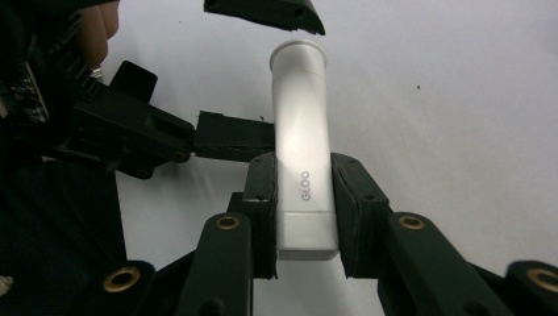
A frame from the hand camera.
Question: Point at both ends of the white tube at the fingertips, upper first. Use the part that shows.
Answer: (296, 39) and (309, 260)

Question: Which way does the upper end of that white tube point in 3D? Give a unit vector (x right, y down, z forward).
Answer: [-0.02, -0.91, 0.42]

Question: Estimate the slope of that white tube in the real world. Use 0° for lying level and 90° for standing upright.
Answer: 4°

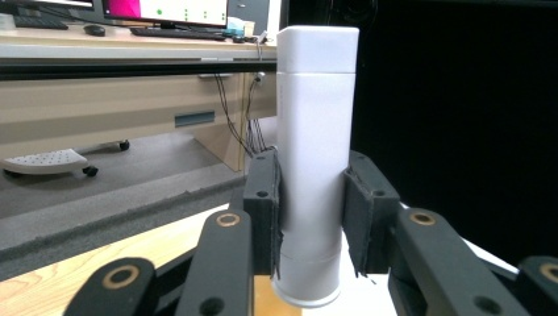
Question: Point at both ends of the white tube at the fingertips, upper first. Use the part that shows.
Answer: (316, 25) and (311, 307)

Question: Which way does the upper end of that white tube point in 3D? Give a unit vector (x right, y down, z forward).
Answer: [-0.01, -0.97, -0.25]

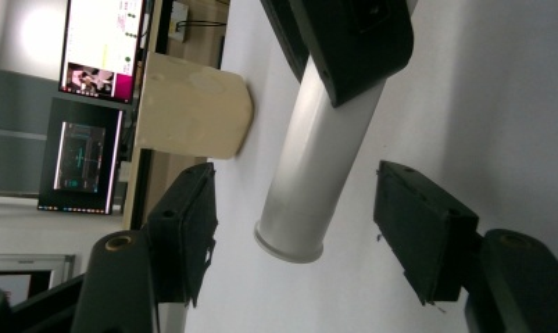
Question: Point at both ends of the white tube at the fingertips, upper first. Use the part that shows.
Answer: (350, 70) and (278, 257)

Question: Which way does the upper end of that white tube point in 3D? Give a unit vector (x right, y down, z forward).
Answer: [0.31, -0.91, -0.29]

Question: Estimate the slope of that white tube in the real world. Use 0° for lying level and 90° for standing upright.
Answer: 2°

